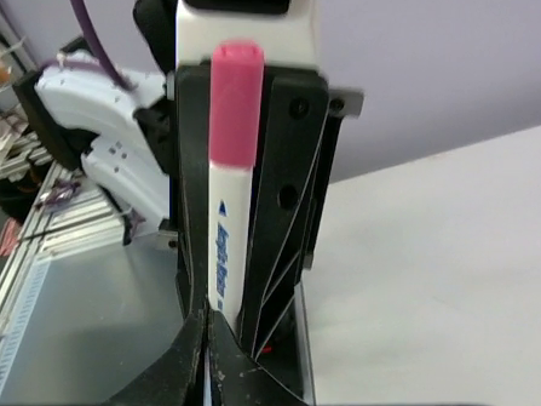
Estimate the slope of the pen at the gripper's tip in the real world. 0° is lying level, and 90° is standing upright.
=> 67°.
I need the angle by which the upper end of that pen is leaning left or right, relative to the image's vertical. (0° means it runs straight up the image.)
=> 3° right.
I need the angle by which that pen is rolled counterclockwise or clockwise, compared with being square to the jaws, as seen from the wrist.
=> 1° clockwise.
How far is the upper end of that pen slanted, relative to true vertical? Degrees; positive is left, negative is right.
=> -23
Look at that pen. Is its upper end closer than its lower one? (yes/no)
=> Yes.
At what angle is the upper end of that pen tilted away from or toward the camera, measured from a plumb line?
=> 5° toward.
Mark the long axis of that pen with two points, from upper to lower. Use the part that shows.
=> (x=238, y=41) and (x=222, y=329)
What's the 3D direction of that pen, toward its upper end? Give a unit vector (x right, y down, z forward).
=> (0.10, -0.80, -0.59)
